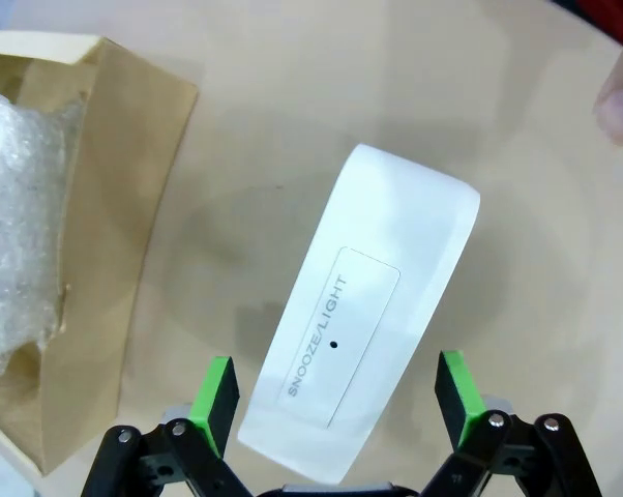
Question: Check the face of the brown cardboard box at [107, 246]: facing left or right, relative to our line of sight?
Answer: Right

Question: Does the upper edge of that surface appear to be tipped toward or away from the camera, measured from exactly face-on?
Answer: Toward

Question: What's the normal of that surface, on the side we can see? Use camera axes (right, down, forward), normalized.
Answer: (0.92, 0.38, -0.11)

